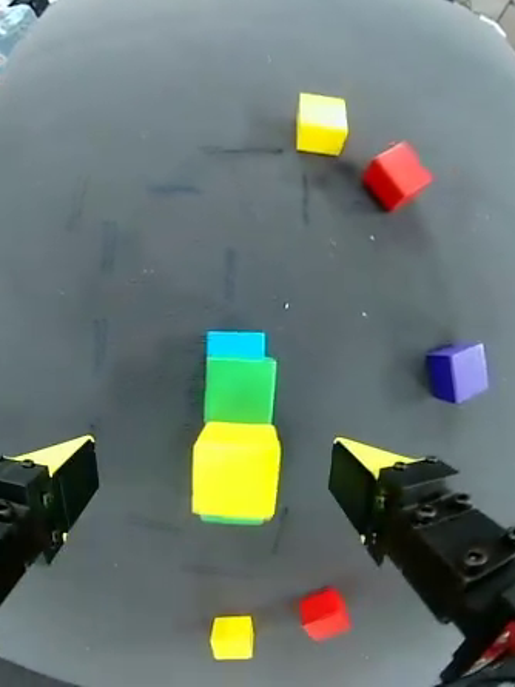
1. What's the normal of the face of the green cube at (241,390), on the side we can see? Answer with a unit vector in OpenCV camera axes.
[0.02, 0.00, -1.00]
